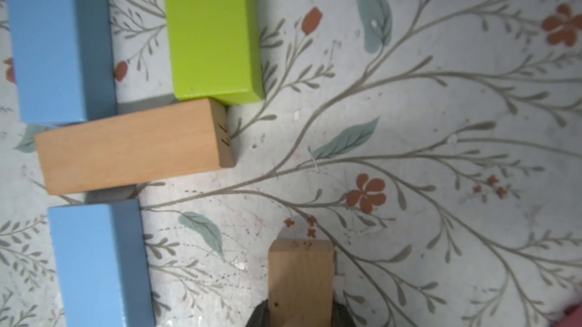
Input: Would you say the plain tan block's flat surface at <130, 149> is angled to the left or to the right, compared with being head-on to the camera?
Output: Left
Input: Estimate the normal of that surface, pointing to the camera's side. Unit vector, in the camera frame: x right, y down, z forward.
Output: [-0.14, 0.02, -0.99]
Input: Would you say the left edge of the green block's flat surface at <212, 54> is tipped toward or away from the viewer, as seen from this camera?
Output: Away
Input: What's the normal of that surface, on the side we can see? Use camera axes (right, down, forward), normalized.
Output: [-0.14, -0.02, -0.99]
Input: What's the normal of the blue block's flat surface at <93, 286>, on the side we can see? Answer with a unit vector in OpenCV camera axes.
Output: [-0.14, -0.01, -0.99]
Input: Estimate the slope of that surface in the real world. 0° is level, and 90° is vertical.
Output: 0 deg
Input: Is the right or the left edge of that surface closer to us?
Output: Right
